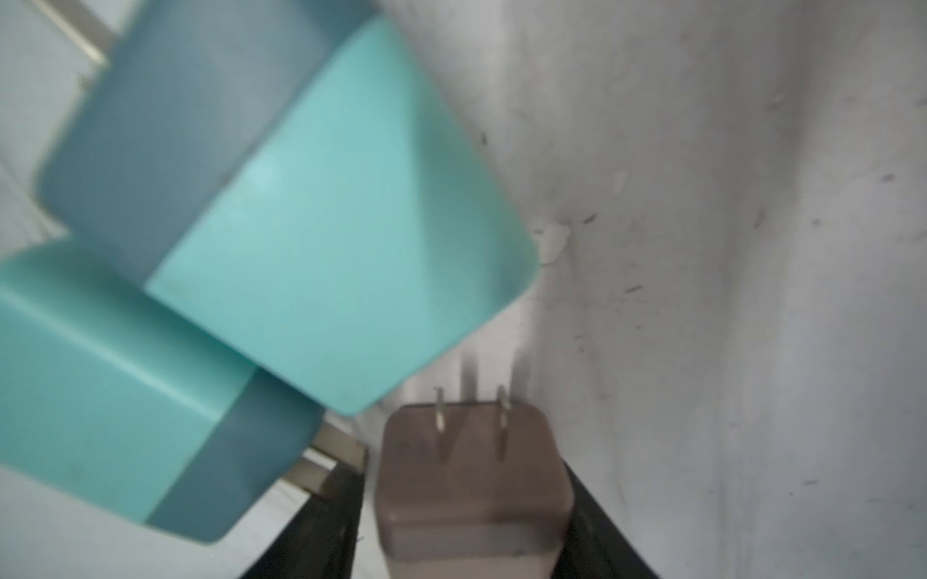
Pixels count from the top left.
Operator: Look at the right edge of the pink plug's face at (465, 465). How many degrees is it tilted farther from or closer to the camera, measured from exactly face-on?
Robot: 2° farther from the camera
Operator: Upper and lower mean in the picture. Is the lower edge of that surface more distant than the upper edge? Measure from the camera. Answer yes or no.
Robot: No
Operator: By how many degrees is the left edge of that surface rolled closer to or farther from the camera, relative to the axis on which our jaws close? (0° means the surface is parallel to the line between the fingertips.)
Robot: 0°
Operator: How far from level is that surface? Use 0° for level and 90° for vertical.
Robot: 85°
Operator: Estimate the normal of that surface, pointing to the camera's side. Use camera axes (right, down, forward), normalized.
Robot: [0.02, -0.83, -0.55]
